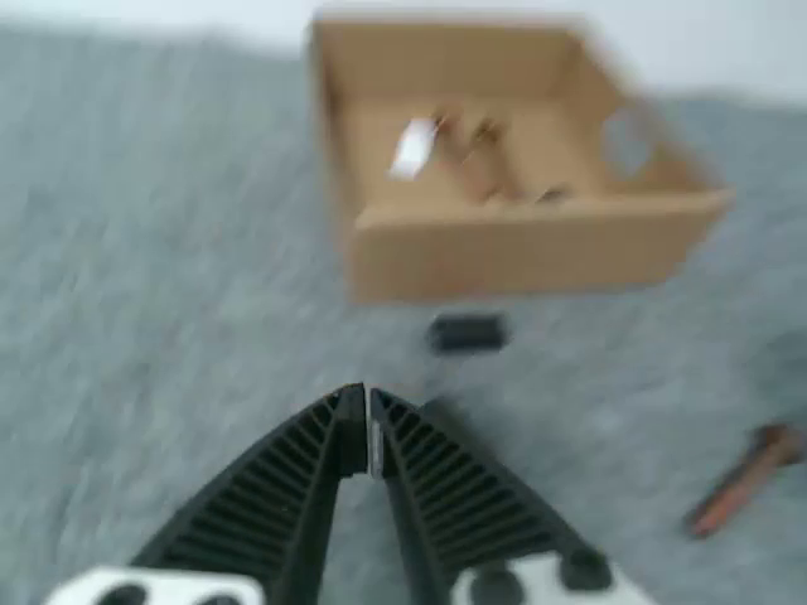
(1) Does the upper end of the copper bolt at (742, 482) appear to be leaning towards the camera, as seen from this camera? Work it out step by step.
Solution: Ends: upper (792, 428); lower (694, 534)
Axis, lower to upper (right, down, forward): [0.79, -0.44, 0.42]
Result: No.
